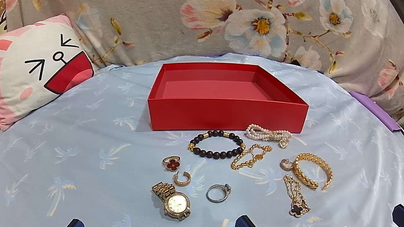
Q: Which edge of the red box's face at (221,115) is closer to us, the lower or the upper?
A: upper
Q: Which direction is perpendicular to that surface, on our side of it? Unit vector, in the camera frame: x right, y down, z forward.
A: x=0.07, y=0.43, z=-0.90
